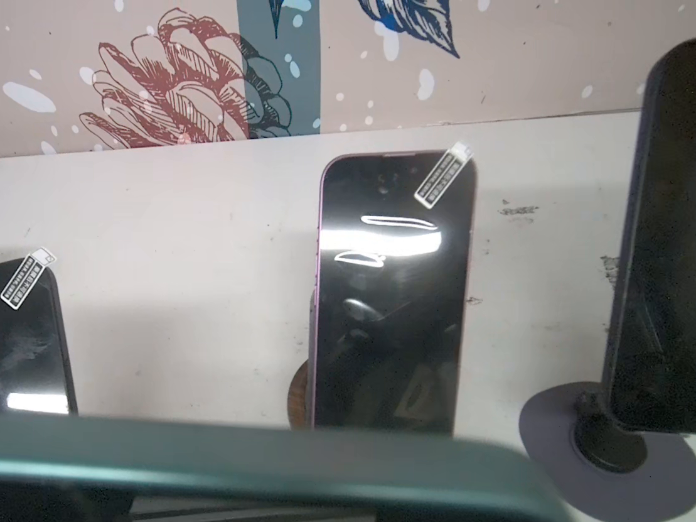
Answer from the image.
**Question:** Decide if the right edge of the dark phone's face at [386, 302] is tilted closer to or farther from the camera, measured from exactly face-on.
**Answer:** Farther from the camera.

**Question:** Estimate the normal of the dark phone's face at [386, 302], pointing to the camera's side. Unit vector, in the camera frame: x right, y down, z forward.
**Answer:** [0.10, -0.06, -0.99]

